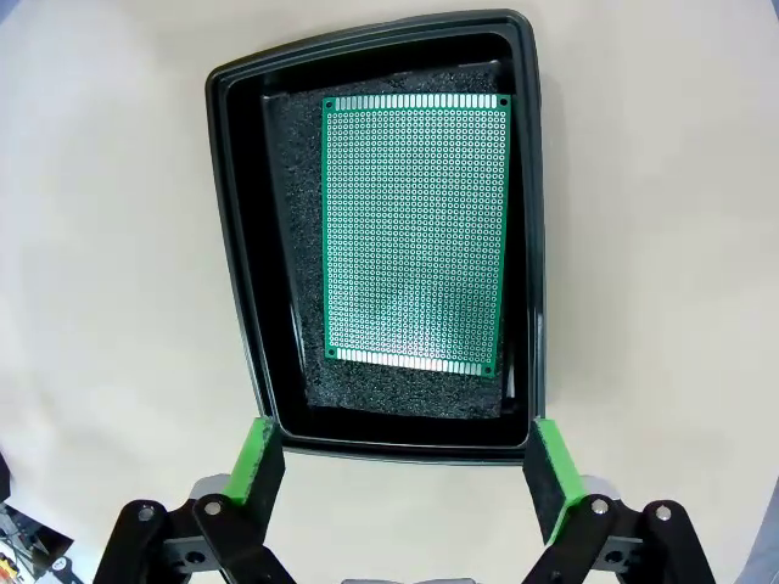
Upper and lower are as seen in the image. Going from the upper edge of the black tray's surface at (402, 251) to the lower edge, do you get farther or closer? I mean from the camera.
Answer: Farther.
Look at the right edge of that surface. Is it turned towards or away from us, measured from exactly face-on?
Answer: Towards.
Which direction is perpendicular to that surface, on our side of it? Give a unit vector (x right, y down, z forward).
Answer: x=-0.26, y=0.25, z=-0.93
